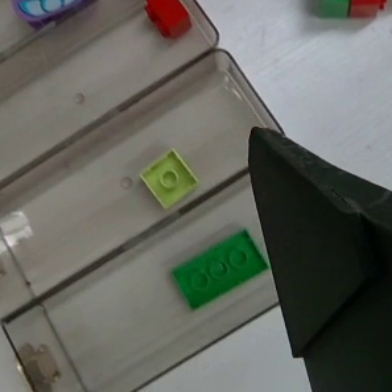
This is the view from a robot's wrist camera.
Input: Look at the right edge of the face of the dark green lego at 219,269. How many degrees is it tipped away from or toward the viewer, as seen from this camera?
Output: Away by 3 degrees.
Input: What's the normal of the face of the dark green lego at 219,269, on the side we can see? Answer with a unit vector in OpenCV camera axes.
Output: x=0.01, y=-0.06, z=-1.00
